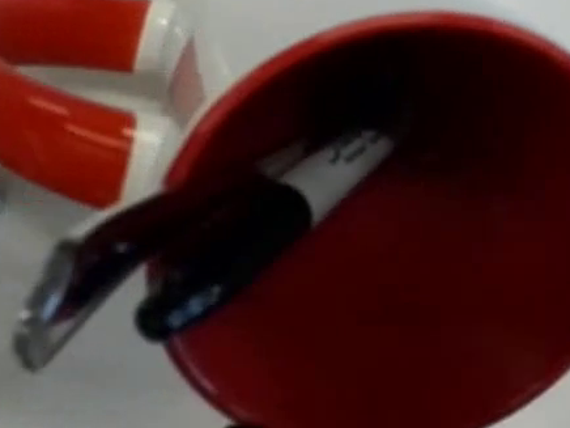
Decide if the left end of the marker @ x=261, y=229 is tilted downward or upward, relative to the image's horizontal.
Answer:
down
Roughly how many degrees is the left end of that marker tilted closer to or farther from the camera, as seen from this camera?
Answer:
closer by 56 degrees
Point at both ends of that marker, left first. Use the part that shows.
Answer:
x=138, y=330 and x=384, y=127
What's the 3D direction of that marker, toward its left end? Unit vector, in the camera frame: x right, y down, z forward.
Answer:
[-0.43, 0.36, -0.83]
